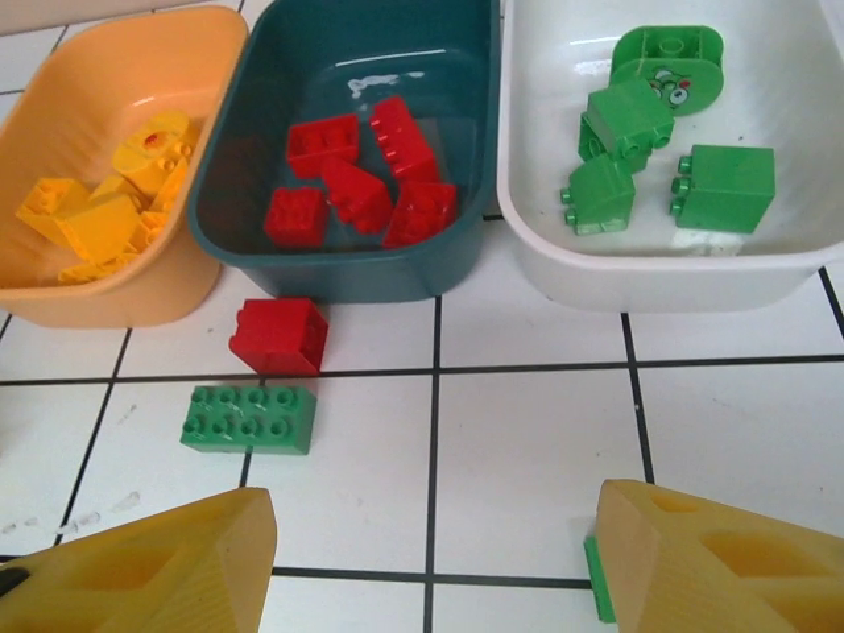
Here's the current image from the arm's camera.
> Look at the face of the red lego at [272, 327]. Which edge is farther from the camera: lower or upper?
Upper
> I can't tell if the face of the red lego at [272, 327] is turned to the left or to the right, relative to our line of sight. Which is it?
Left
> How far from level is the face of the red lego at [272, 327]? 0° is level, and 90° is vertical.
2 degrees
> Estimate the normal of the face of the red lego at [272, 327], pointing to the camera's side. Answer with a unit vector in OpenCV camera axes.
[-0.15, -0.47, -0.87]
